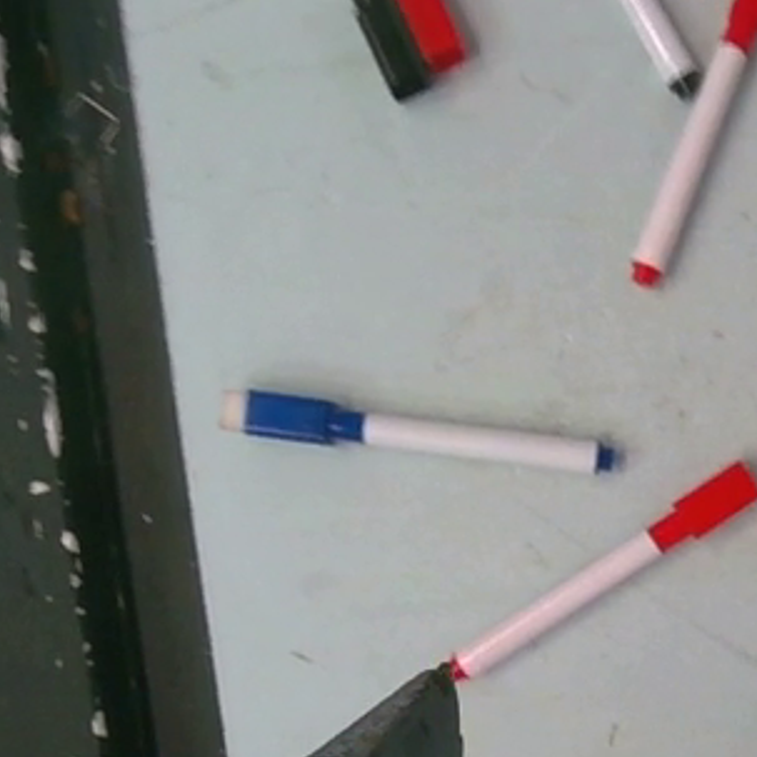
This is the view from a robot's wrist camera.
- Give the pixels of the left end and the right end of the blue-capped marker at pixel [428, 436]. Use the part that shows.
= [222, 410] and [618, 460]
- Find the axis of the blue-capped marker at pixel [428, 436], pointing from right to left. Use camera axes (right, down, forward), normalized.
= [-0.98, -0.11, 0.17]
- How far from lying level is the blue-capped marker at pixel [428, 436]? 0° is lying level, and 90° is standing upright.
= 2 degrees
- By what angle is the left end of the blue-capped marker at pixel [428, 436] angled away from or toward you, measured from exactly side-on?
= 7 degrees away from me
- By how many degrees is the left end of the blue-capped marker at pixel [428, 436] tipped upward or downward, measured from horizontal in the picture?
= 7 degrees upward
